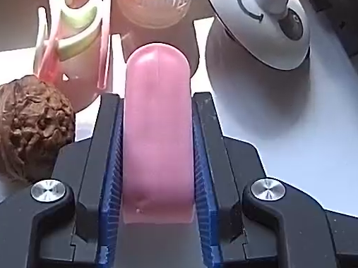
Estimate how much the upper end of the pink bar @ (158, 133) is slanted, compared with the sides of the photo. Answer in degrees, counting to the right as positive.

2

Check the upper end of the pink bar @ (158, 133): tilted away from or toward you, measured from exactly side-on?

Away

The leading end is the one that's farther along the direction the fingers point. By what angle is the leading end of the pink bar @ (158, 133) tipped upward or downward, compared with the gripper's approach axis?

Up by 44°

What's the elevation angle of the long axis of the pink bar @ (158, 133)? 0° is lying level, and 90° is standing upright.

7°

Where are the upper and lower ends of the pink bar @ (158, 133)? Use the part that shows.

(161, 44) and (155, 223)

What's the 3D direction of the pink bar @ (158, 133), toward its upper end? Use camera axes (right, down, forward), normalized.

[0.02, -0.97, 0.22]

